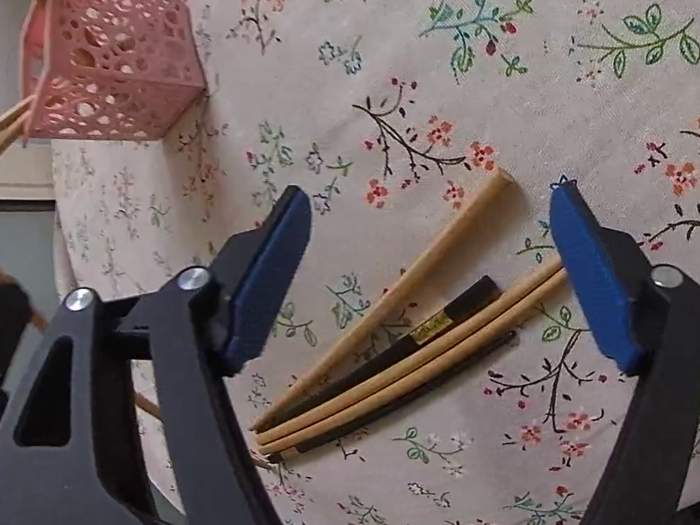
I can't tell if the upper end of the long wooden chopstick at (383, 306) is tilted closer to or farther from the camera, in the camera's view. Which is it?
Closer
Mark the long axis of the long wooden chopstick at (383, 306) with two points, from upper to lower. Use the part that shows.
(504, 171) and (254, 427)
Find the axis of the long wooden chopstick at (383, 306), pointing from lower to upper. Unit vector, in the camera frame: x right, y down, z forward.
(0.50, -0.62, -0.60)
